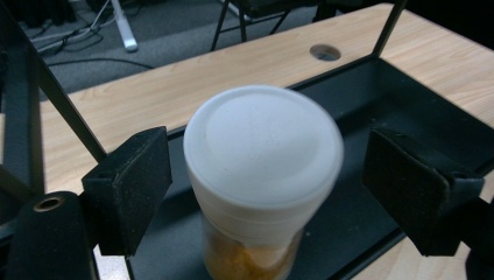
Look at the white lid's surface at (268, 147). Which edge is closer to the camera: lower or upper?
lower

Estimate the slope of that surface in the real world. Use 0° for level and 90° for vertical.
3°

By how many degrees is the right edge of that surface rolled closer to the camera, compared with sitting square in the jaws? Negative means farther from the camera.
-3

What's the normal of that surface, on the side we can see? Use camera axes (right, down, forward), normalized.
(0.05, -0.65, -0.76)

